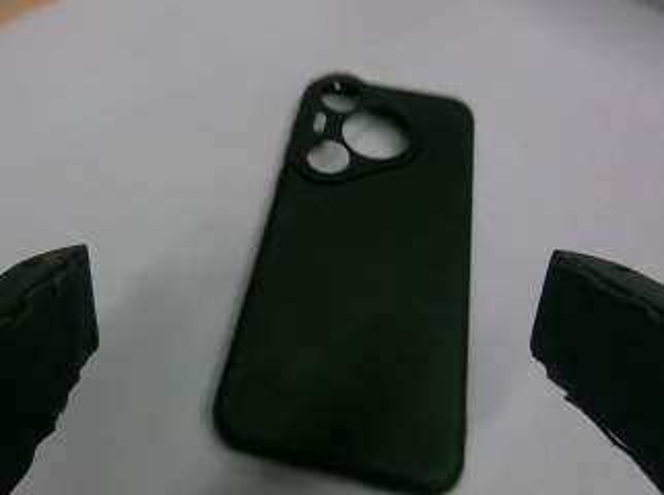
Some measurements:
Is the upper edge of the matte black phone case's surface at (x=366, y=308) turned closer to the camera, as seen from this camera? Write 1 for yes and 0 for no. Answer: 0
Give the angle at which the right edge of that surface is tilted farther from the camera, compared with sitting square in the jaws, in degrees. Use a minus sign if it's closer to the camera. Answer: 0
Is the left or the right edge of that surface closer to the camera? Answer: Left.
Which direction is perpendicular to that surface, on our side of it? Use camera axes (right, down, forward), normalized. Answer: (0.12, -0.47, -0.88)
